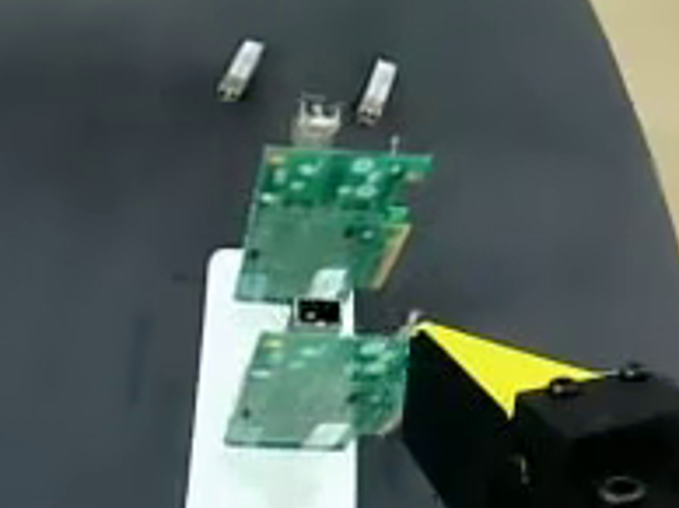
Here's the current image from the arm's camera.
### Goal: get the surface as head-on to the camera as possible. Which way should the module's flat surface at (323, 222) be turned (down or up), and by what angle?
turn it up by 56 degrees

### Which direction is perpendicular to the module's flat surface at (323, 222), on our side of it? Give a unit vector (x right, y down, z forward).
[0.05, 0.85, -0.52]

